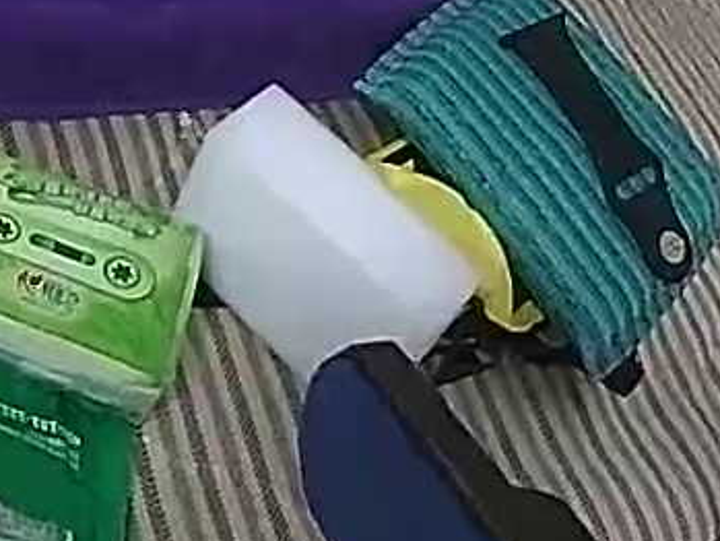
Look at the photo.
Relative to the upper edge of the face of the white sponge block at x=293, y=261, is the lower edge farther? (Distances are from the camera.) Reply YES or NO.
YES
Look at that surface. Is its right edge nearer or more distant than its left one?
nearer
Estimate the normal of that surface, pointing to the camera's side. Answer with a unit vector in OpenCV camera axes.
(-0.54, 0.48, -0.69)
